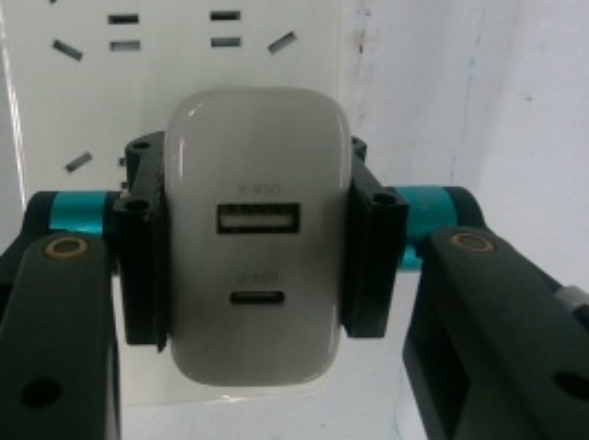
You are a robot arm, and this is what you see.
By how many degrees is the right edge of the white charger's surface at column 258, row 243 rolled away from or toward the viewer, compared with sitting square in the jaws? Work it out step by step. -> Normal (right, down, forward): (0.17, 0.25, -0.95)
Line between the fingertips: (0.98, 0.00, 0.19)
Result: toward the viewer by 1°
